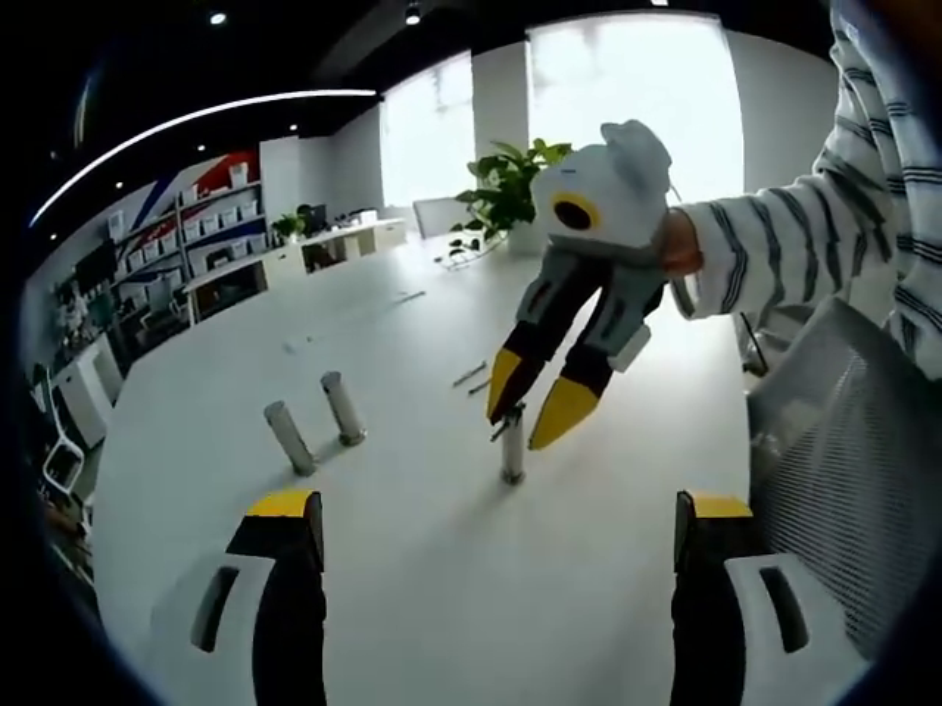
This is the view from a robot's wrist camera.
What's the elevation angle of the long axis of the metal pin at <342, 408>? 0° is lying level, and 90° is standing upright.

89 degrees

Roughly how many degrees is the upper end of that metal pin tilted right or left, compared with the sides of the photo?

Left by 22 degrees

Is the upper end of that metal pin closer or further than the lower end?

Closer

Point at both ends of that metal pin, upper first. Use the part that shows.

<328, 372> and <357, 443>

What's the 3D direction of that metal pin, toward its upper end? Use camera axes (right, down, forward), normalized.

x=-0.08, y=-0.87, z=-0.49

